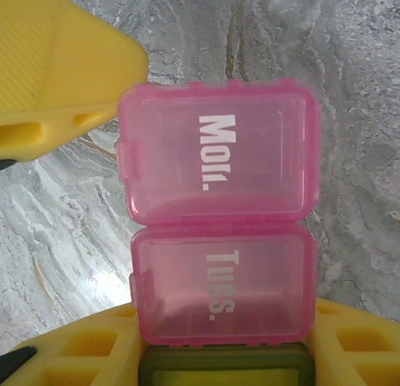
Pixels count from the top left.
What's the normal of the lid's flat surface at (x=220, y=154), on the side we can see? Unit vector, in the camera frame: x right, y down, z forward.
[-0.09, 0.20, -0.98]
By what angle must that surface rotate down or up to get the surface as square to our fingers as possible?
turn it 14 deg down
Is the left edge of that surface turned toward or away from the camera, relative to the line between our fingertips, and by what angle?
1 deg away
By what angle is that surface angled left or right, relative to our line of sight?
2 deg left
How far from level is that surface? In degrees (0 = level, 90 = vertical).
21 deg
